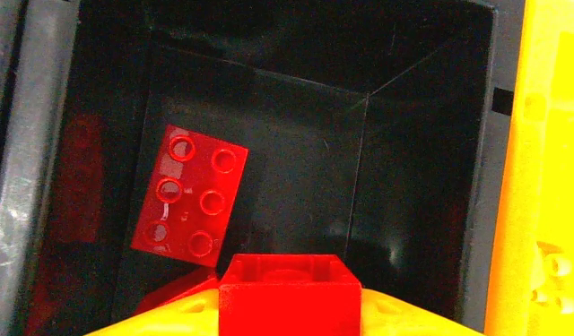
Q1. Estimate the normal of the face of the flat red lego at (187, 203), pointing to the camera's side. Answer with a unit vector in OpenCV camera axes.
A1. (0.23, -0.11, -0.97)

